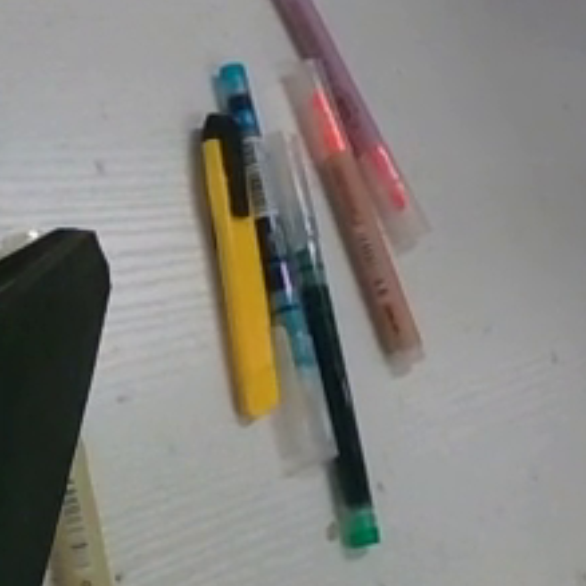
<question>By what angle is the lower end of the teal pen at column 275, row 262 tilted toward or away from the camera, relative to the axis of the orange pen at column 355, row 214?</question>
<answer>1 degree away</answer>
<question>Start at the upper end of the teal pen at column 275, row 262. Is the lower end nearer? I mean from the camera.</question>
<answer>yes</answer>
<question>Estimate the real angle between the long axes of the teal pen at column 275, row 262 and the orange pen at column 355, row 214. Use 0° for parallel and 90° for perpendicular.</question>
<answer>8 degrees</answer>
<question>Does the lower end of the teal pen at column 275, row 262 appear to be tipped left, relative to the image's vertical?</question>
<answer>no</answer>
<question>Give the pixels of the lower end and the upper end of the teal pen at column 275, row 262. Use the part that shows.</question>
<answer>column 318, row 468 and column 234, row 62</answer>
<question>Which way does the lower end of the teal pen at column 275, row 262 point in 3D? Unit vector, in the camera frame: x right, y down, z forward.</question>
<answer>(0.21, 0.96, -0.18)</answer>
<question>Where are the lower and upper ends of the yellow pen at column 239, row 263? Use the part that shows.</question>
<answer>column 262, row 417 and column 217, row 113</answer>
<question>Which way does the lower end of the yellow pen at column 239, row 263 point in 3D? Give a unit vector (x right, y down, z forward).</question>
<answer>(0.16, 0.96, -0.23)</answer>
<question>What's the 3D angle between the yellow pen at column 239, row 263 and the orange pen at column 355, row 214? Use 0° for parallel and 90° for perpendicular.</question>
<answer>10 degrees</answer>
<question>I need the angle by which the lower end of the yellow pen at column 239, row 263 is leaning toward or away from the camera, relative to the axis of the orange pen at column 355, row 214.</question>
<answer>2 degrees toward</answer>
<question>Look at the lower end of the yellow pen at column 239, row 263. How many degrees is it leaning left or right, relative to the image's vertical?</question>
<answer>8 degrees right</answer>
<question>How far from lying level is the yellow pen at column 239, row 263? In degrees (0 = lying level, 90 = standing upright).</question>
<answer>2 degrees</answer>
